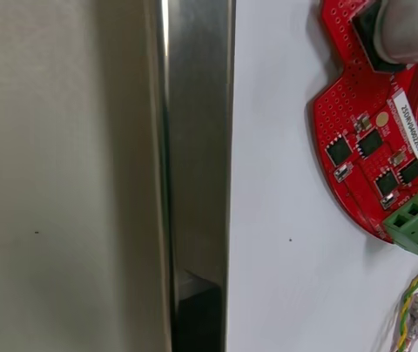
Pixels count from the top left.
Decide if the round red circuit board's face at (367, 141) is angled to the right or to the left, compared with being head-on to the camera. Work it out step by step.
Normal (right, down, forward): x=0.31, y=0.13, z=-0.94
Result: Right
